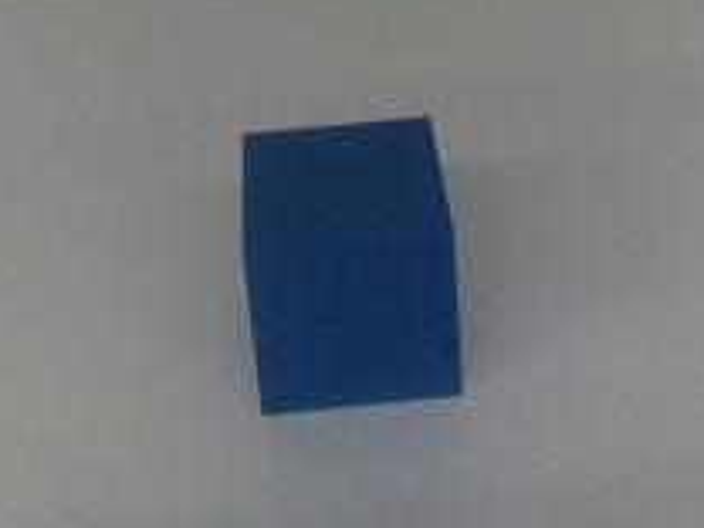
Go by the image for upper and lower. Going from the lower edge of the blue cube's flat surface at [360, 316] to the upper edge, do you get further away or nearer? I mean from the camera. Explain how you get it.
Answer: Normal (right, down, forward): (0.06, 0.66, -0.75)
Result: Nearer.
